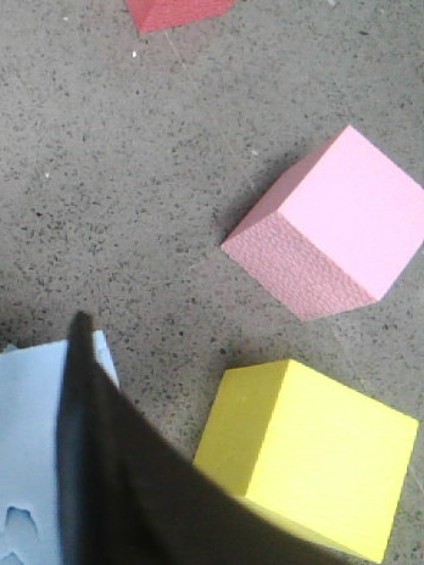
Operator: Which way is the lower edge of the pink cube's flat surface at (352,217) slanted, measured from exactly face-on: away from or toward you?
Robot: Toward.
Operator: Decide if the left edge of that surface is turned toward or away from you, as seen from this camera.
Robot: Toward.
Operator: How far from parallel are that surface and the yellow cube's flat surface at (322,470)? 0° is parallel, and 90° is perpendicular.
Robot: 1 degree.
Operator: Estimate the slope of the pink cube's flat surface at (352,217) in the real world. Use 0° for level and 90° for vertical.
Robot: 1 degree.
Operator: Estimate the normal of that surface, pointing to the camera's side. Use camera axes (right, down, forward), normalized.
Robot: [0.41, -0.23, -0.88]
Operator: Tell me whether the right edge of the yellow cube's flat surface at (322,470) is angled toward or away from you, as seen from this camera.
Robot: Away.
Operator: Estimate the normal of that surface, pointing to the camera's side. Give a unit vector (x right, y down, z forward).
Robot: [0.42, -0.22, -0.88]
